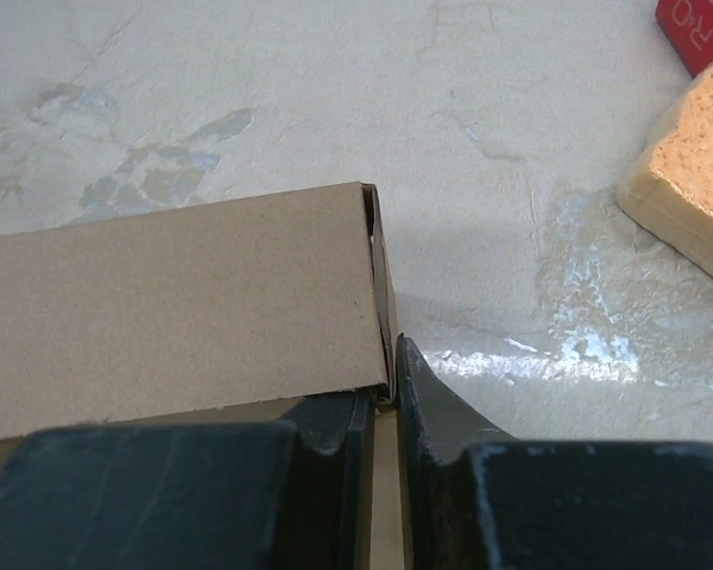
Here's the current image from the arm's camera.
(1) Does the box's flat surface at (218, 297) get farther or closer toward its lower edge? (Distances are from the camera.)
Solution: Closer.
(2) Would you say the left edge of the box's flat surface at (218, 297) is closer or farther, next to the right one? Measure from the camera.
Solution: Farther.
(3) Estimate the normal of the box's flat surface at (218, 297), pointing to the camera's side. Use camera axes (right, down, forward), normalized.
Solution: (-0.08, -0.34, -0.94)
